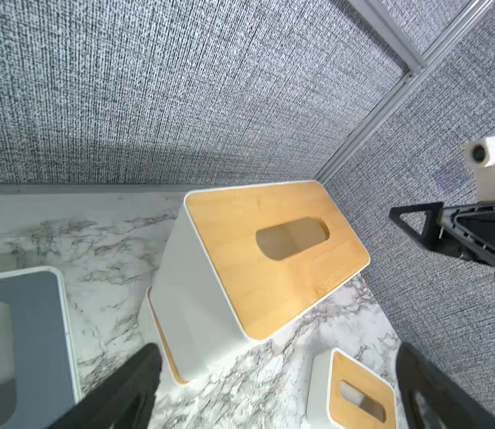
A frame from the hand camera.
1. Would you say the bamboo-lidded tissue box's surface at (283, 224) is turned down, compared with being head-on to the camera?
no
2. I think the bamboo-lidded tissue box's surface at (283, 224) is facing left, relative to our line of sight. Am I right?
no
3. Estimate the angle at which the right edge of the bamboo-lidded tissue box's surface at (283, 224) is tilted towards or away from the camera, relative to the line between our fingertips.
away from the camera by 30 degrees
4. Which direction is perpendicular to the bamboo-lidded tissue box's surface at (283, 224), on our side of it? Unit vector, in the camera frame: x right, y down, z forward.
x=0.43, y=-0.57, z=-0.70
